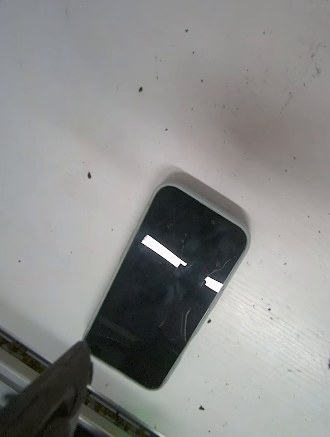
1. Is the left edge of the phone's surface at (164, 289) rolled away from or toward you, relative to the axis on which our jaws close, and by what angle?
away by 7 degrees
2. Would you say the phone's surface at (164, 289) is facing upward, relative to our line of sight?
no
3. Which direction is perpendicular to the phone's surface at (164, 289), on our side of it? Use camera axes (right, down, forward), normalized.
x=-0.29, y=0.22, z=-0.93
